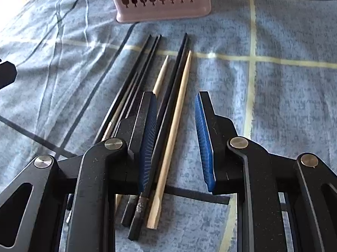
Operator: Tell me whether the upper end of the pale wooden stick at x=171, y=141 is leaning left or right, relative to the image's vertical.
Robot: right
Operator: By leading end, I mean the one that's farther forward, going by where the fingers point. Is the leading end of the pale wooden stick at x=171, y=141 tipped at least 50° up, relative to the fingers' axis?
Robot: no
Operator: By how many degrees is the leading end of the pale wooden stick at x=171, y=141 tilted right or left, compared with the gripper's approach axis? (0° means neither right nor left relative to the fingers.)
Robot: 12° right
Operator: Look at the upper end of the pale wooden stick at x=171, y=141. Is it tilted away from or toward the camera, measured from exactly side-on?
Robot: away
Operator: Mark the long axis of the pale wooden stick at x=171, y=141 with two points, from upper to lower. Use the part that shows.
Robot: x=190, y=51 and x=150, y=228
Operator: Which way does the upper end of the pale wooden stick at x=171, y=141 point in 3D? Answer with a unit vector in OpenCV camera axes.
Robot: x=0.20, y=-0.87, z=0.46
